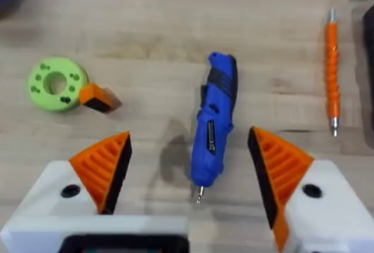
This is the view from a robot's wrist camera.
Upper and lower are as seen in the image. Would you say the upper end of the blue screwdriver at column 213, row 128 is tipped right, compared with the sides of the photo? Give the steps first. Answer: Ends: upper column 227, row 53; lower column 198, row 203
Result: Yes.
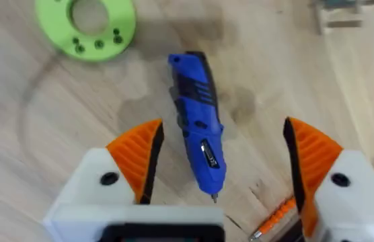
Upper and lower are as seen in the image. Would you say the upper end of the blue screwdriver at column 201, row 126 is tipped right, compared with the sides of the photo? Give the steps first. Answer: Ends: upper column 188, row 51; lower column 214, row 202
Result: No.
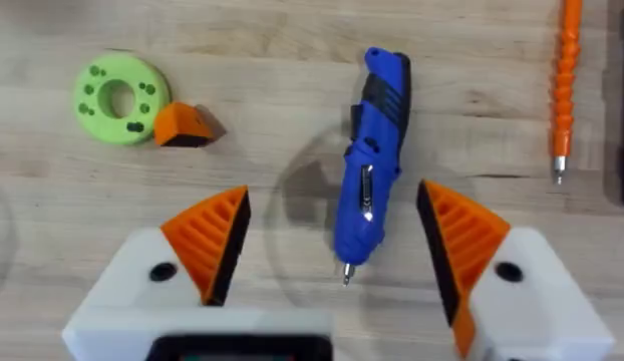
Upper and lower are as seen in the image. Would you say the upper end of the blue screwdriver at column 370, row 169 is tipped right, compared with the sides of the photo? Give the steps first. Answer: Ends: upper column 395, row 50; lower column 346, row 285
Result: Yes.
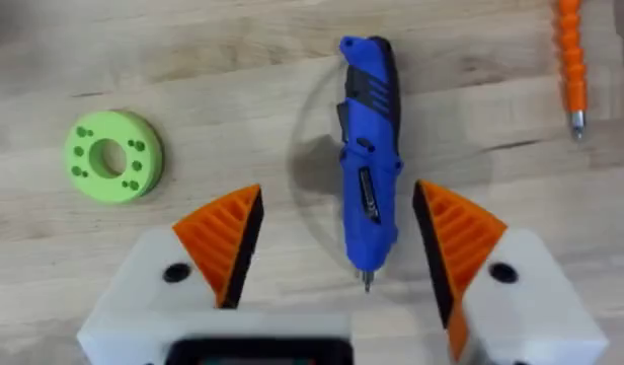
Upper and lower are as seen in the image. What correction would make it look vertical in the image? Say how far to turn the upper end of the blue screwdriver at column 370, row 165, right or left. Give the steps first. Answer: Ends: upper column 372, row 36; lower column 368, row 291
Result: Turn it 1 deg left.
